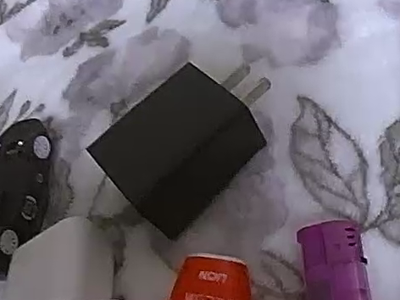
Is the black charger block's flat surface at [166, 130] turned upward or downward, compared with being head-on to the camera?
Upward
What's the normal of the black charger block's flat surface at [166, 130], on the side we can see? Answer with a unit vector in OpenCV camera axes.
[-0.36, -0.55, -0.75]
